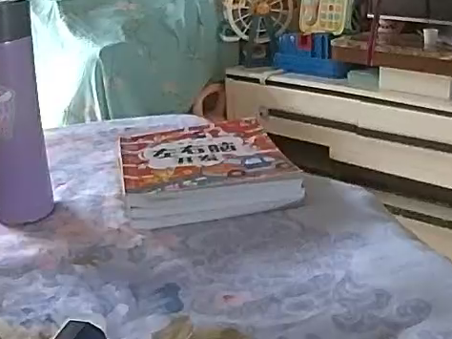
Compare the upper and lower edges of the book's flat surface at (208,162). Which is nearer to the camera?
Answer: lower
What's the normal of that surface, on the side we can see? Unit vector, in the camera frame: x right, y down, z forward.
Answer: x=-0.05, y=-0.93, z=-0.36
